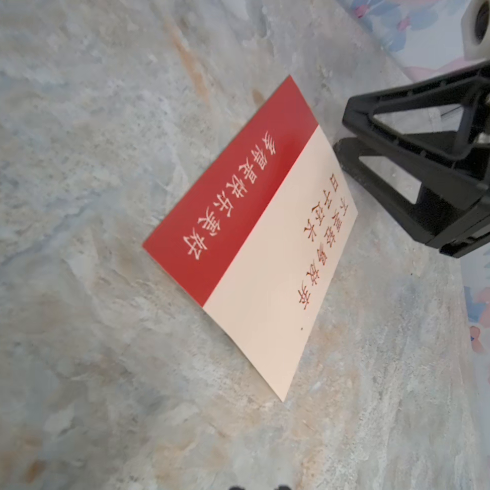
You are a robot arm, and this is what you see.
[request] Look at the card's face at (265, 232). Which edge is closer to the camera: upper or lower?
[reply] lower
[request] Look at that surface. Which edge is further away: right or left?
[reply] right
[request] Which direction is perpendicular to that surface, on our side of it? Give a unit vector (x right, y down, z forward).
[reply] [0.66, -0.29, -0.70]
